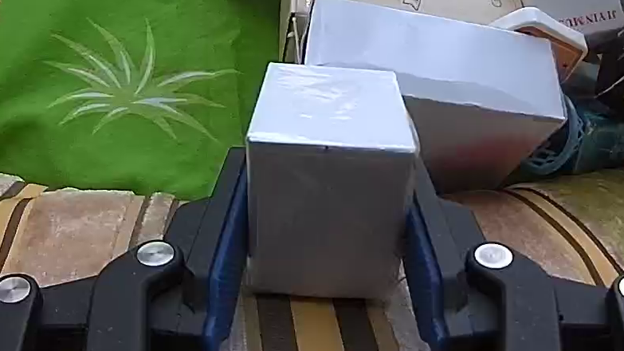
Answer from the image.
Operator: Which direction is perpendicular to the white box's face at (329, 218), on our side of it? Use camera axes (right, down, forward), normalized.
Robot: (-0.04, 0.58, -0.82)
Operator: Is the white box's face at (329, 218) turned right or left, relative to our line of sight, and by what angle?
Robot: 0 deg
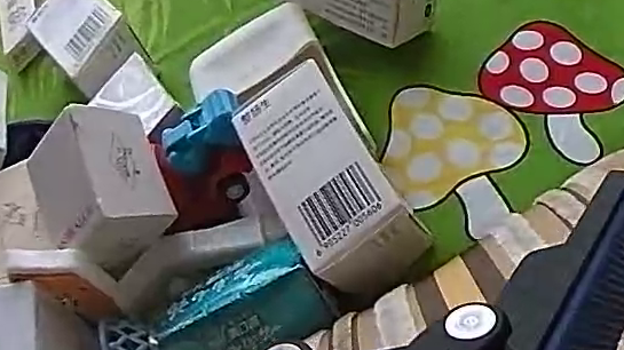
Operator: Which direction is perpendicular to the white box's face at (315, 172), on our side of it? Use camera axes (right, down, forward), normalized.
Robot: (-0.37, -0.34, -0.86)
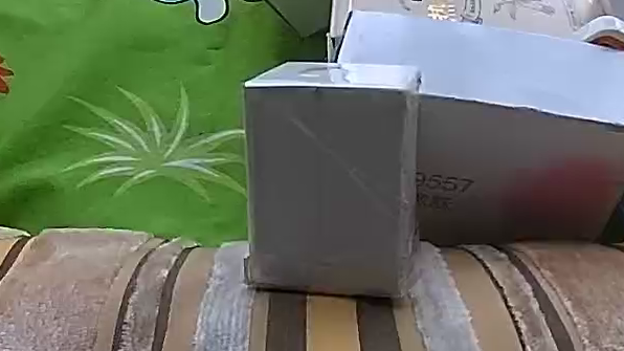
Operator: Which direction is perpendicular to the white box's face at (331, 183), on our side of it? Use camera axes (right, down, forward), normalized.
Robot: (-0.20, 0.19, -0.96)
